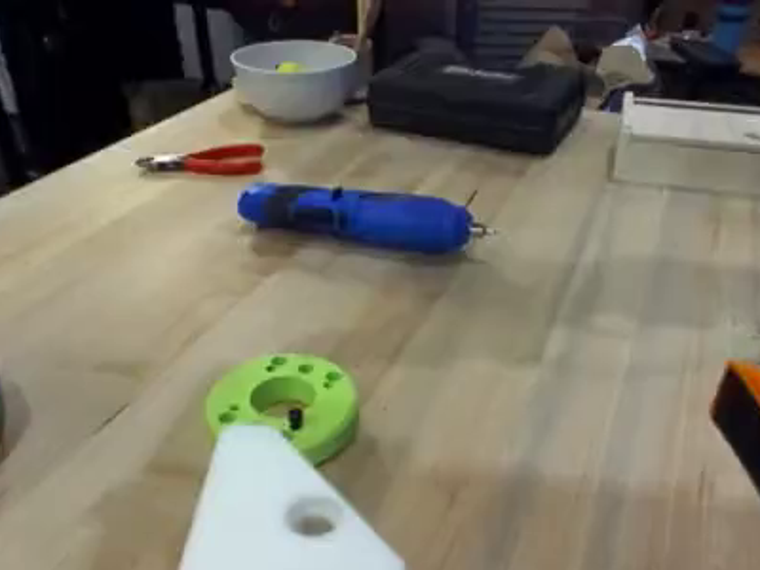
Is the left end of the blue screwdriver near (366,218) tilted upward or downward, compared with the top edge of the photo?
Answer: up
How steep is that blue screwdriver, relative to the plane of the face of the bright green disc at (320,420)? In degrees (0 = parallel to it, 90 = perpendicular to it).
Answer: 1 deg
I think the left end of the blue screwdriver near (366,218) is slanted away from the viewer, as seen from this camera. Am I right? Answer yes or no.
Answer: yes
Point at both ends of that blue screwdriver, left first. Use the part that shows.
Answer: (238,200) and (490,236)
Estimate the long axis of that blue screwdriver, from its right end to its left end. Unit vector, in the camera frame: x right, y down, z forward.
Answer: (-0.94, -0.16, 0.30)
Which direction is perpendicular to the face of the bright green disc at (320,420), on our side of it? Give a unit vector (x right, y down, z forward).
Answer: (0.00, -0.85, -0.53)
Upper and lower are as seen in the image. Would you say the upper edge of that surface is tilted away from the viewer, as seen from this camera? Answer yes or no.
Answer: yes
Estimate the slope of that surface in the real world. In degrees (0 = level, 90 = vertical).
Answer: 1 deg
